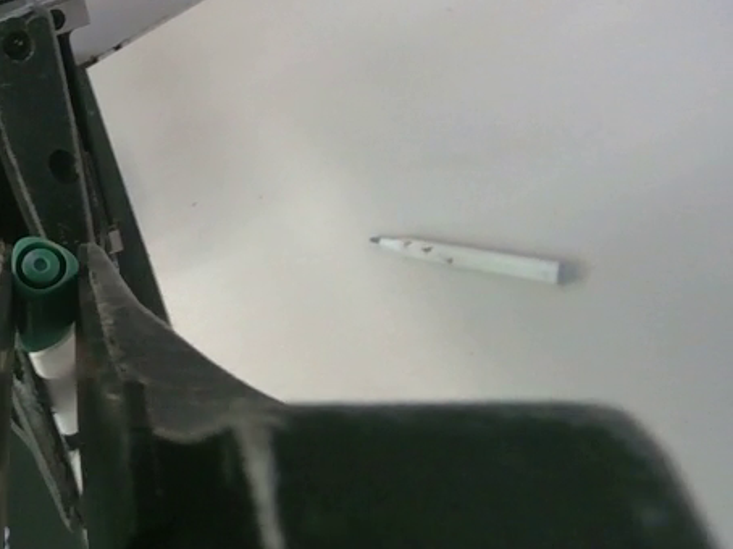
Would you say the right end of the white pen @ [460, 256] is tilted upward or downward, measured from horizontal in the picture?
downward

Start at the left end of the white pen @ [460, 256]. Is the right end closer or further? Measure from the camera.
closer

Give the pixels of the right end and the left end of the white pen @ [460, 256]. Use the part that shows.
[561, 273] and [371, 241]

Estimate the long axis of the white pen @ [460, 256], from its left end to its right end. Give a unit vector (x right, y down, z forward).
[0.93, 0.18, -0.33]

